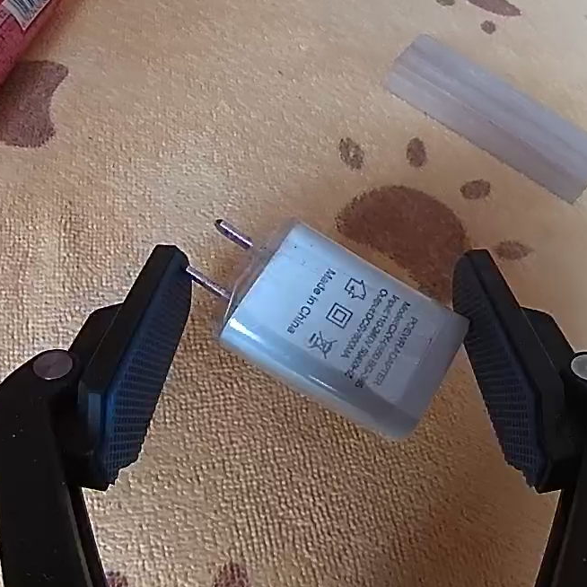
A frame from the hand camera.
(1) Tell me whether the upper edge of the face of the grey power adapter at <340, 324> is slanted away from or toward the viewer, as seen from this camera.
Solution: Away
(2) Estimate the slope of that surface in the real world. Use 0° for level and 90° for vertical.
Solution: 9 degrees
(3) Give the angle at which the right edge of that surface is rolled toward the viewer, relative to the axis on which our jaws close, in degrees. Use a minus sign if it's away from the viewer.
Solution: -7
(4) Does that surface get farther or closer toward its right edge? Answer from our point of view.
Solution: Farther
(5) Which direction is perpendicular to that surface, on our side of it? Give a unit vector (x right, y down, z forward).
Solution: x=0.09, y=-0.33, z=-0.94
